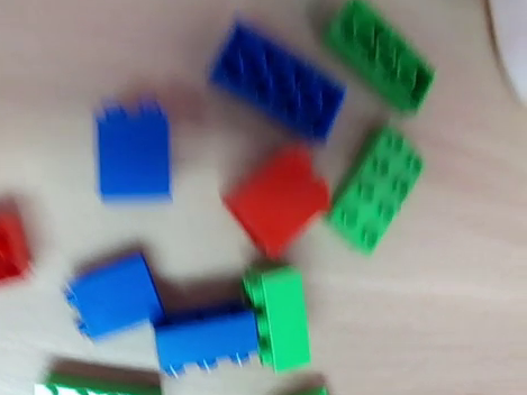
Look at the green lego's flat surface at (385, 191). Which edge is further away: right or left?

The right edge.

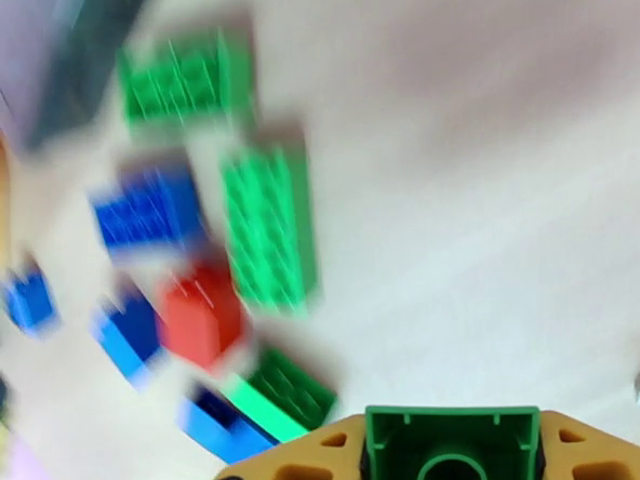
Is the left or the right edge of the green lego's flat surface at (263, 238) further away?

The left edge.

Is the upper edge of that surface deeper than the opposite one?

No.

